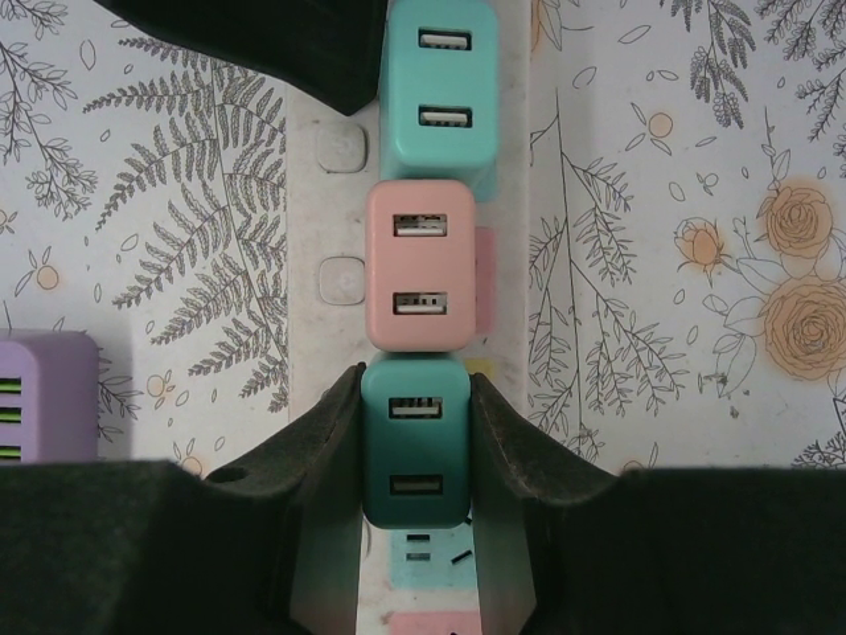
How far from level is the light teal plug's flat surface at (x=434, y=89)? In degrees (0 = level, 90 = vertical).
3°
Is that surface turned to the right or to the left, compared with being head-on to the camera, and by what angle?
5° right
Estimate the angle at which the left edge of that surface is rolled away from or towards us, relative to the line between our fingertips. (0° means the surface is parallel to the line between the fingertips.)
4° towards
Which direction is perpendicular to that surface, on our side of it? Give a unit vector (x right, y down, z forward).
(0.07, 0.02, -1.00)
